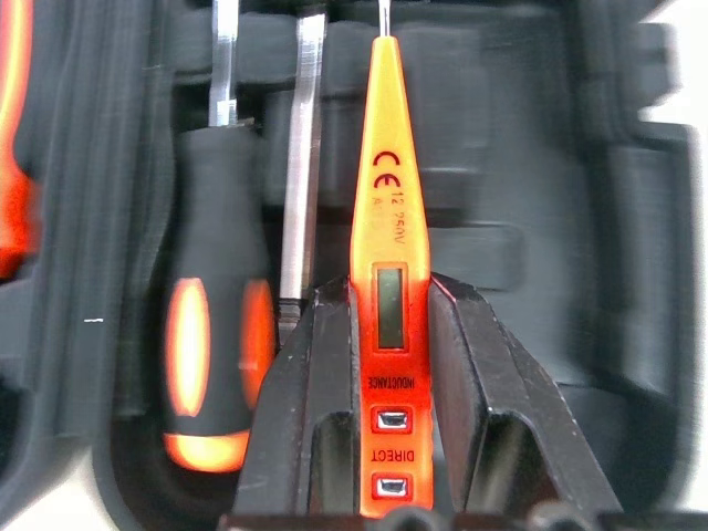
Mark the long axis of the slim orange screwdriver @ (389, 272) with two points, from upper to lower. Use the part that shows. (382, 33) and (395, 515)
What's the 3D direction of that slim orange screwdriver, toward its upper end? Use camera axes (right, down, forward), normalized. [-0.01, -0.99, 0.16]
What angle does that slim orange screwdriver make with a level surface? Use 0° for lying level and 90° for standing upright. 1°
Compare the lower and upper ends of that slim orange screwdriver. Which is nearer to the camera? the lower end
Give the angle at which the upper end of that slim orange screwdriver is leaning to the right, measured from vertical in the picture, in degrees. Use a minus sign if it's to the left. -2
